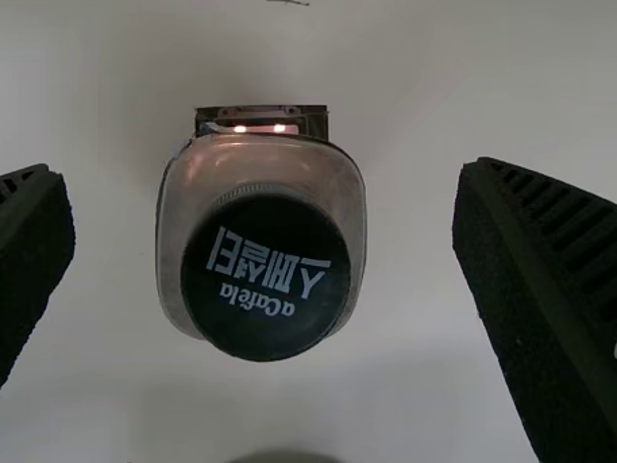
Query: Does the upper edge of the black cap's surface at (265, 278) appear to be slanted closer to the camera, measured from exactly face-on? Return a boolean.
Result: True
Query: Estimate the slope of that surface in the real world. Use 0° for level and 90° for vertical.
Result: 3°
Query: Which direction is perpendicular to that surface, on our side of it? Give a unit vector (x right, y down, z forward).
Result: [0.09, 0.24, -0.97]
